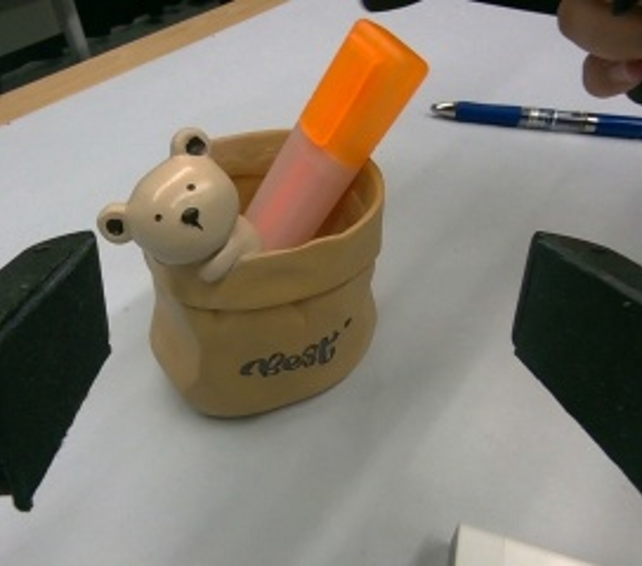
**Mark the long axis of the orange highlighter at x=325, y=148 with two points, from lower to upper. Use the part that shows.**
x=263, y=247 and x=395, y=38

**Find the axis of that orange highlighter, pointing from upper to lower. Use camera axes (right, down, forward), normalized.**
[-0.52, 0.69, 0.50]

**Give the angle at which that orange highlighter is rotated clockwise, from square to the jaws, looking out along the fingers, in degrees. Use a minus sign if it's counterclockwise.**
30

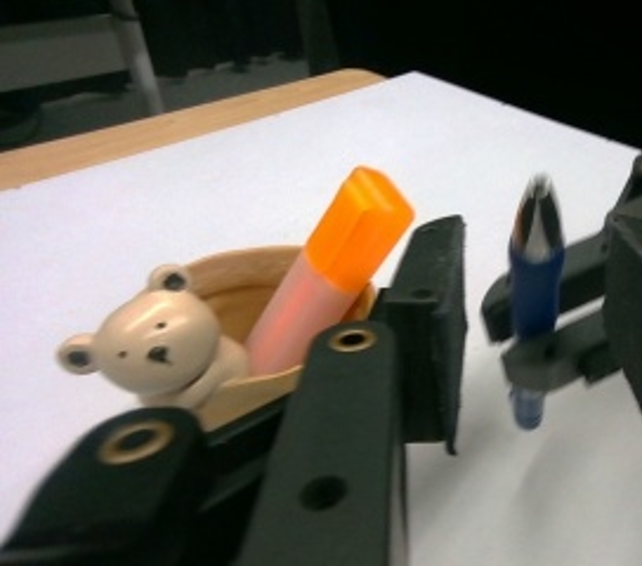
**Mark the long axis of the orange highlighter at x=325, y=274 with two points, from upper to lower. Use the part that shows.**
x=392, y=181 and x=254, y=375

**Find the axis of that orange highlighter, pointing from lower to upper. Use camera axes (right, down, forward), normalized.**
[0.48, -0.71, -0.52]

